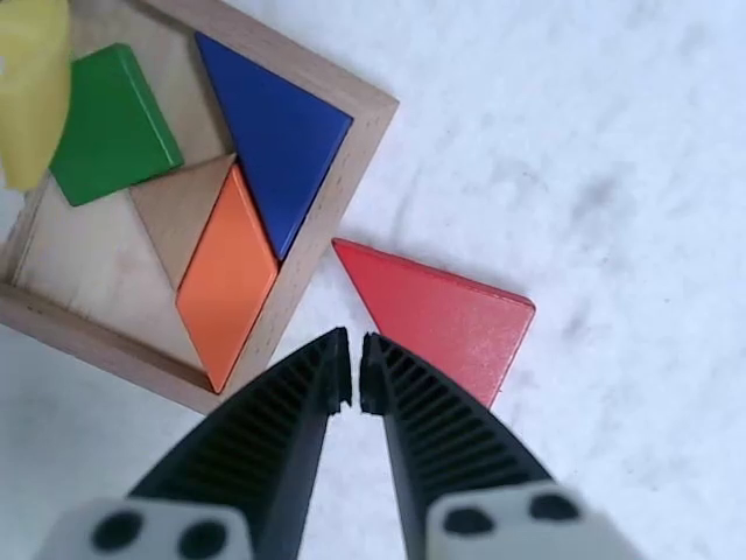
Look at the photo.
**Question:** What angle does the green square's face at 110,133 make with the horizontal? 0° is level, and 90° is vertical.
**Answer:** 5 degrees

